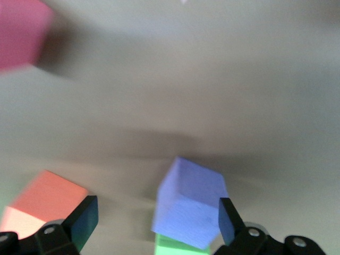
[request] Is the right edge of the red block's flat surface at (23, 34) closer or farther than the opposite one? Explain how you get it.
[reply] Normal (right, down, forward): [0.88, 0.44, 0.19]
Result: farther
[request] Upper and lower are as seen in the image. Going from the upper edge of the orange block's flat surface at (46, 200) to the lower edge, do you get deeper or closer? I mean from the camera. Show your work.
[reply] Normal (right, down, forward): [0.49, -0.76, -0.42]
Result: closer
